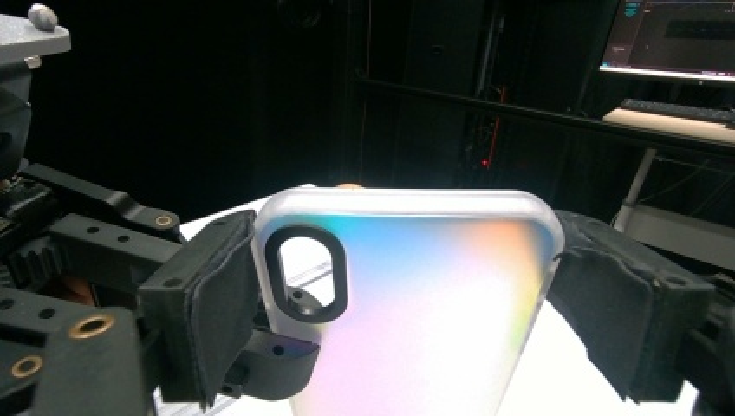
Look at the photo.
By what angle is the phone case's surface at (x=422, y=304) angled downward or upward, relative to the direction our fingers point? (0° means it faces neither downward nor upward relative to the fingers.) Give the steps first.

Normal (right, down, forward): (-0.05, 0.46, -0.88)
Fingers: (-0.01, -0.31, 0.95)
Result: 10 deg down.

